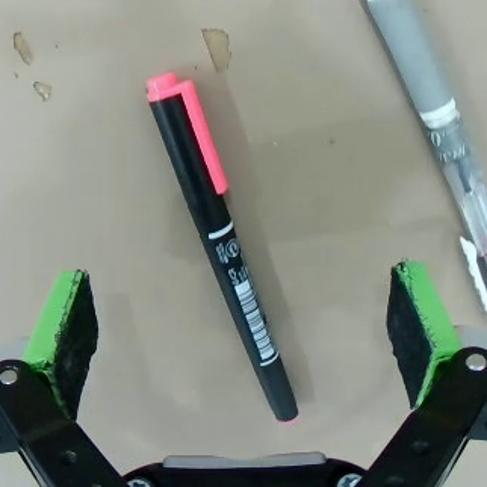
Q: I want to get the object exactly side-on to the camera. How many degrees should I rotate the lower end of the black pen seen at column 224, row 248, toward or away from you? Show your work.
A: Ends: lower column 287, row 420; upper column 164, row 74
Axis, upper to lower (right, down, forward): [0.29, 0.85, 0.43]
Result: Turn it toward me by 29 deg.
